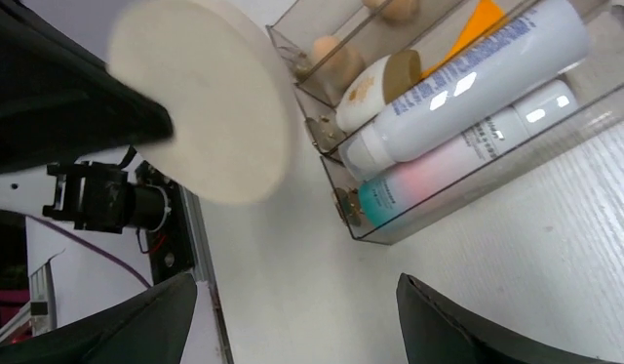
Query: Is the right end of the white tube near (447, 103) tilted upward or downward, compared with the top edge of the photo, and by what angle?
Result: 32 degrees up.
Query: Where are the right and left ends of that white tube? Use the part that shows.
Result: (580, 18) and (346, 166)
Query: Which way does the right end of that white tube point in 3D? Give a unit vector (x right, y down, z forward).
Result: [0.78, -0.50, -0.37]
